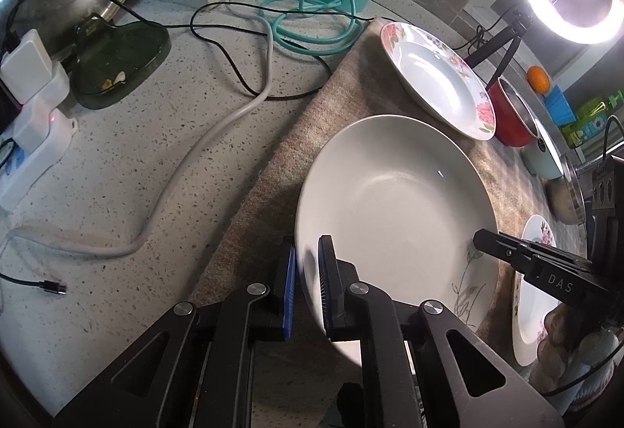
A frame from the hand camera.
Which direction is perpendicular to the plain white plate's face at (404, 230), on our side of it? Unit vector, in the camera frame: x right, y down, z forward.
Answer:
[0.27, -0.16, -0.95]
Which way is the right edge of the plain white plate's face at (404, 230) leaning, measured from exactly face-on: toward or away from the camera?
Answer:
Away
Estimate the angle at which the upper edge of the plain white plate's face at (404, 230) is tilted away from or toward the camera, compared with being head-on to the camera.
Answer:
8° away
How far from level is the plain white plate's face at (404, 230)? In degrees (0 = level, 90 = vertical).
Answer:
4°
